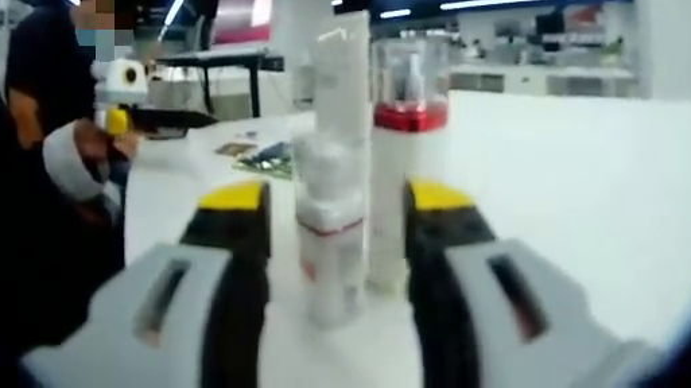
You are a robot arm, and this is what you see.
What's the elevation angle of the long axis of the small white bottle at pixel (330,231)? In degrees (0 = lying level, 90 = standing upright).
82 degrees.

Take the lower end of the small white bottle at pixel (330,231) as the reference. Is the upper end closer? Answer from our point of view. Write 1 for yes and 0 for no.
1

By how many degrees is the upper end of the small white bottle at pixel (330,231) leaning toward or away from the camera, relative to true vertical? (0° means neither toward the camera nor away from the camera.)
8 degrees away.

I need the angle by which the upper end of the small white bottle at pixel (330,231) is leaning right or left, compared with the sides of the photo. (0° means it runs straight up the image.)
4 degrees left.

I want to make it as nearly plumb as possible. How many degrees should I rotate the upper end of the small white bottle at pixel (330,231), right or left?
Turn it 1 degree right.

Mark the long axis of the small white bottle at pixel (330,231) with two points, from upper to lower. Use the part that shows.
(324,134) and (338,326)

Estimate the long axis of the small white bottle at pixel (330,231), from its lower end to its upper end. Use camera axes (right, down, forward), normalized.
x=-0.05, y=-0.94, z=-0.35

